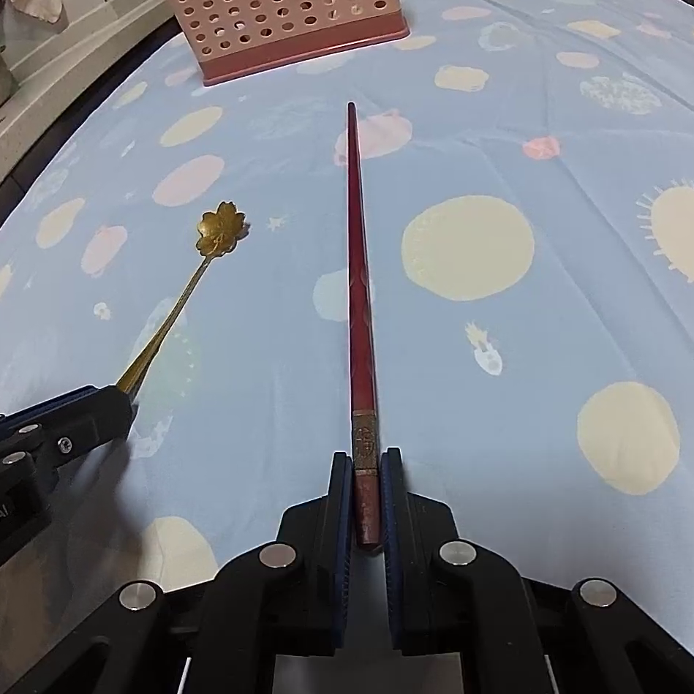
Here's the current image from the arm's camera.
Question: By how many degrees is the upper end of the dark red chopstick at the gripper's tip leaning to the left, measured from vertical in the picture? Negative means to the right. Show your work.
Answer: Ends: upper (351, 102); lower (370, 552)
Result: 2

